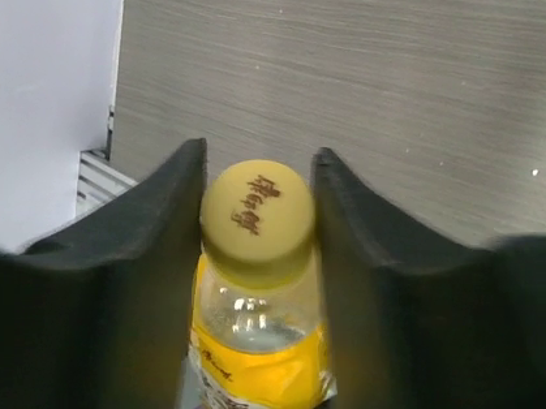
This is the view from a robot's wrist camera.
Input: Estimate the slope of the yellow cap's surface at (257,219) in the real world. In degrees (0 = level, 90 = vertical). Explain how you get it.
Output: Normal (right, down, forward): [0.01, -0.46, -0.89]
Up: [-0.61, 0.23, -0.76]
Result: 56 degrees
